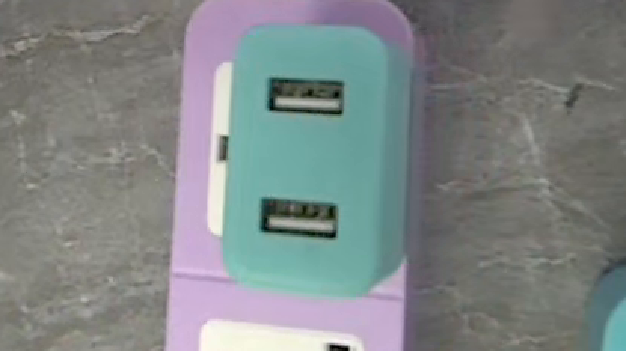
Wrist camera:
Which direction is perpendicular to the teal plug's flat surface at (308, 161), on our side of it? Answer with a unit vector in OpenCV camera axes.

x=-0.18, y=0.02, z=-0.98

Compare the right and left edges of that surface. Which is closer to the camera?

The right edge.

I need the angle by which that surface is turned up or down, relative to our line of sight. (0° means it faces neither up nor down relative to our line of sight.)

0°.

